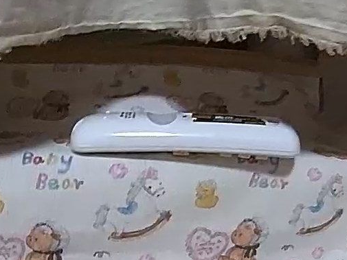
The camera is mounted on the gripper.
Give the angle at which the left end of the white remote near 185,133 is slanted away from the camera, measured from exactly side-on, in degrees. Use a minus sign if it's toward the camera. -4
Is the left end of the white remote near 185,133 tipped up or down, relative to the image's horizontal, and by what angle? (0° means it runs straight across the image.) 2° up
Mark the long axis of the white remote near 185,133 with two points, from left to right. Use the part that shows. 70,133 and 300,141
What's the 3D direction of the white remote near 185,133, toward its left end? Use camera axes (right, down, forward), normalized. (-1.00, -0.02, -0.03)
